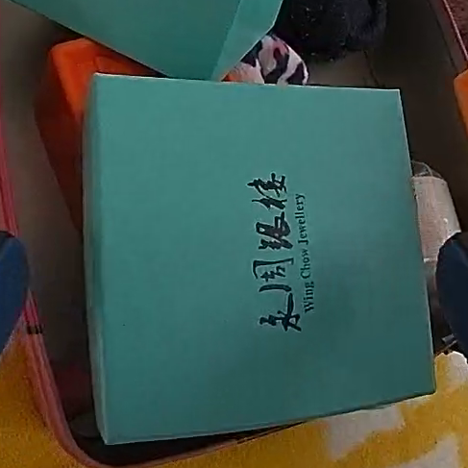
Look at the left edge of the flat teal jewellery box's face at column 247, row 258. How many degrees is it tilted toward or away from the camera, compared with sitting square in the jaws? toward the camera by 16 deg
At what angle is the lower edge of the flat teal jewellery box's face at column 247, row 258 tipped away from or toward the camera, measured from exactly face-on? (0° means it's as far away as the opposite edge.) toward the camera by 5 deg
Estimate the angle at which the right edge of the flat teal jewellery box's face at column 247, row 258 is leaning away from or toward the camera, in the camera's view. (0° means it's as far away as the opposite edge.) away from the camera by 19 deg
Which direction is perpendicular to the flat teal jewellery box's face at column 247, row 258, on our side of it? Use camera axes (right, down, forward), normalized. [0.30, -0.12, -0.95]
